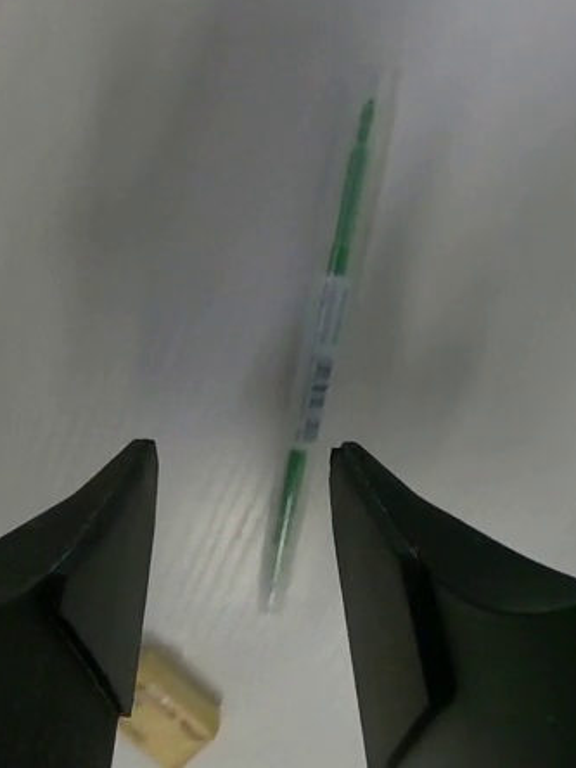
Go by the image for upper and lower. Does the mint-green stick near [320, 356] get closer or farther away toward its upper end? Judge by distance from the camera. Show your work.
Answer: Ends: upper [372, 99]; lower [267, 609]
Axis, lower to upper (right, down, forward): [0.19, -0.96, -0.22]
Result: closer
